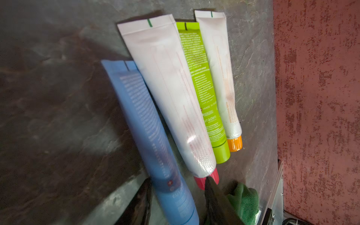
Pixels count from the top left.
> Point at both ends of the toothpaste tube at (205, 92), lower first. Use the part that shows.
(224, 162) and (185, 18)
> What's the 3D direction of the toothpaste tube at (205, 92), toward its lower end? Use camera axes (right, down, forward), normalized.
x=0.30, y=0.94, z=0.14
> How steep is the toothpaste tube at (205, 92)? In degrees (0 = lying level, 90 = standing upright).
9°.
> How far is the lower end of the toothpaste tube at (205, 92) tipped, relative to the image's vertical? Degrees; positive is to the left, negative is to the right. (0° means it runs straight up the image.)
-15
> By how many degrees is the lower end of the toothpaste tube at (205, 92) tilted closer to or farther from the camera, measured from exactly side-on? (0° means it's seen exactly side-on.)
5° farther.
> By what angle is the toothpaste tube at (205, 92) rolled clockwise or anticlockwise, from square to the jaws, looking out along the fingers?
18° anticlockwise.
